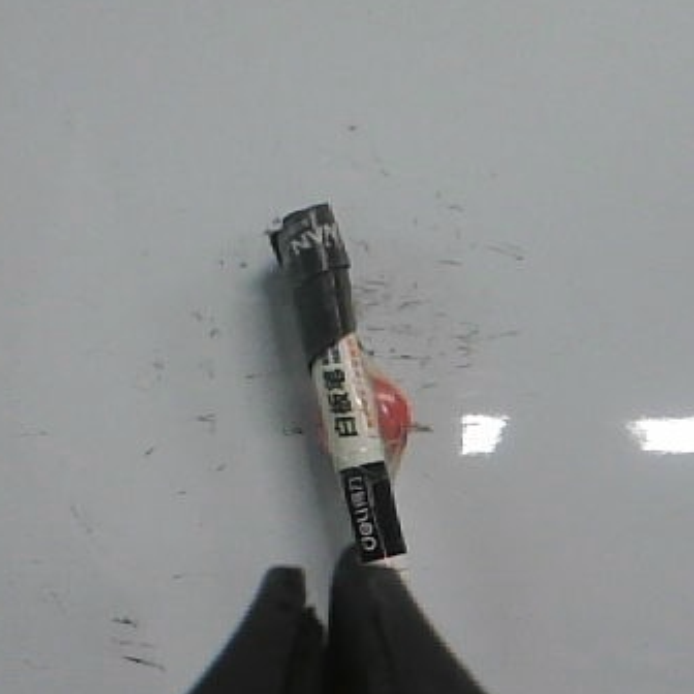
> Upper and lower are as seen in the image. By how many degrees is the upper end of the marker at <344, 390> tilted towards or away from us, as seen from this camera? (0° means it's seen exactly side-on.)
Away from us by 7 degrees.
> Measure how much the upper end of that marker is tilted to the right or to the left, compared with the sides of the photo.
To the left by 14 degrees.
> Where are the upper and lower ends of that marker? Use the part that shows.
<300, 209> and <387, 570>
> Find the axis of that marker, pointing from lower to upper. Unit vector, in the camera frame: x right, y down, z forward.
[-0.23, -0.96, 0.15]
